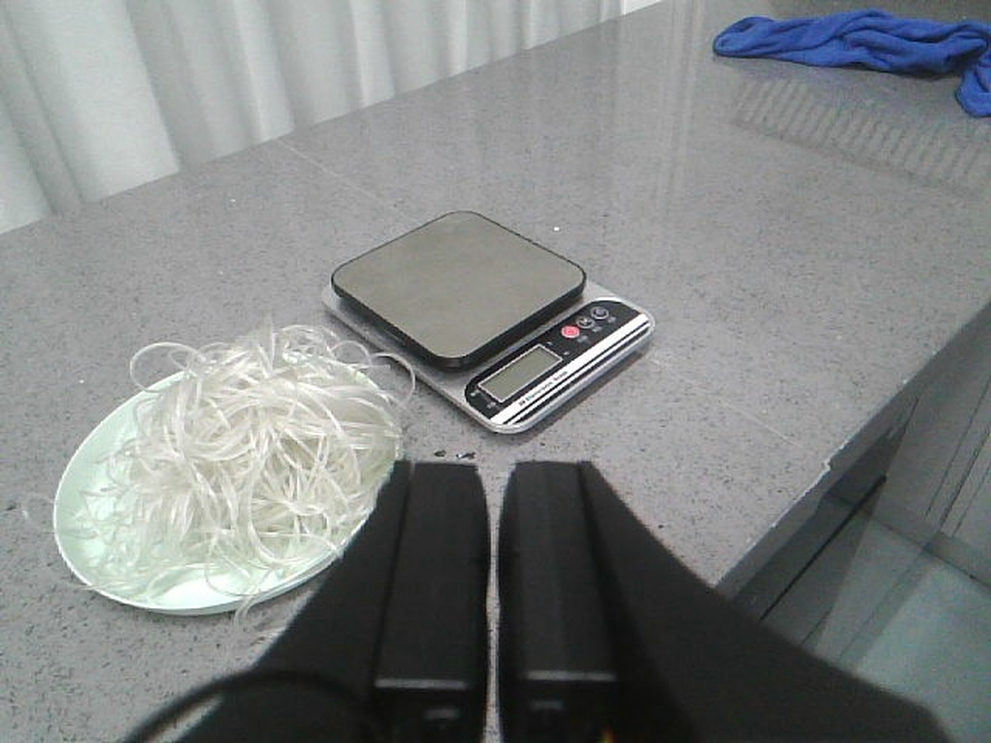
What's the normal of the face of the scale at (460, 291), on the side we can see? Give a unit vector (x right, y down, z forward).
(-0.02, -0.75, -0.66)

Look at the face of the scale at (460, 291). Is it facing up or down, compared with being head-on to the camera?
Up

